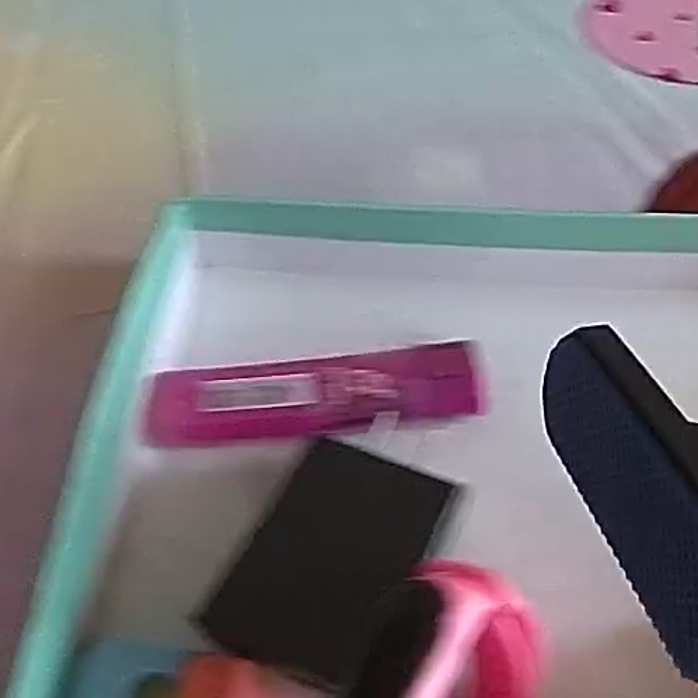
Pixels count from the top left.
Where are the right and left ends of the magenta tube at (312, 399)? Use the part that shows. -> (480, 372) and (142, 417)
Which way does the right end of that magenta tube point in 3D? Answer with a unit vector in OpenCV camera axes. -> x=0.99, y=-0.14, z=0.03
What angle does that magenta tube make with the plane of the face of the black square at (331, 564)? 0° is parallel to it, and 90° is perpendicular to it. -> 2°
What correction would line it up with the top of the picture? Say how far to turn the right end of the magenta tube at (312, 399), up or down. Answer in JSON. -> {"turn": "down", "degrees": 8}
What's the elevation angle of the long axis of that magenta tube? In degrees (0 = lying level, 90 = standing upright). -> 2°
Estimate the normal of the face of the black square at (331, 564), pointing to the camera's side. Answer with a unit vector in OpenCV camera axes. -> x=0.00, y=-0.51, z=-0.86
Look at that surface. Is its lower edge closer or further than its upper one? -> Closer
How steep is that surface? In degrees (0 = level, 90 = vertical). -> 4°
